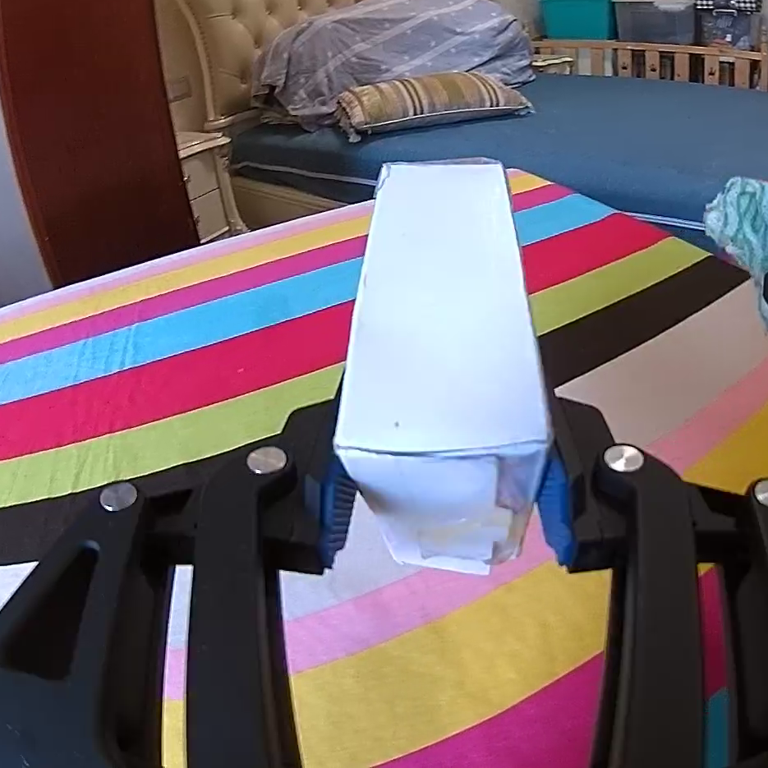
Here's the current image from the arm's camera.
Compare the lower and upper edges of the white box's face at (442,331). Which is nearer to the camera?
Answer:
the lower edge
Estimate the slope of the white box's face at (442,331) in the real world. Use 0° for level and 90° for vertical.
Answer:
17 deg
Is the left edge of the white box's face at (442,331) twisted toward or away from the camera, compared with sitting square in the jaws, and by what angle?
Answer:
3 deg away from the camera
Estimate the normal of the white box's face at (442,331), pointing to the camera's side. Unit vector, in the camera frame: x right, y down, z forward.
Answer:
[-0.13, -0.53, -0.84]
